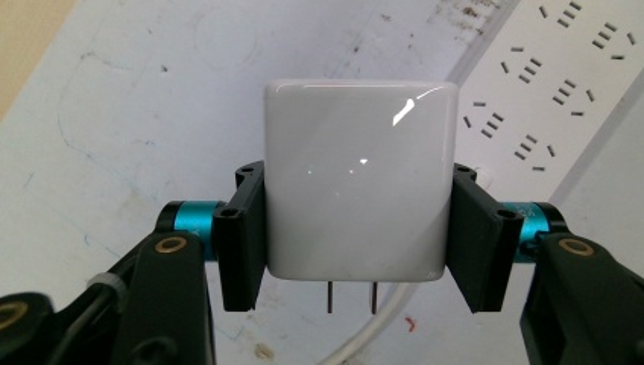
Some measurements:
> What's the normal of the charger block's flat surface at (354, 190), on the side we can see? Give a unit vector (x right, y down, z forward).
[-0.03, 0.15, -0.99]
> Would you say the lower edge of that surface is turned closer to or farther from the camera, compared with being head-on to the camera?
farther from the camera
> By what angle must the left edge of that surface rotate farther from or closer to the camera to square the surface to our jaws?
turn it closer to the camera by 2 degrees
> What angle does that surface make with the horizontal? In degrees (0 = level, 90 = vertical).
9 degrees
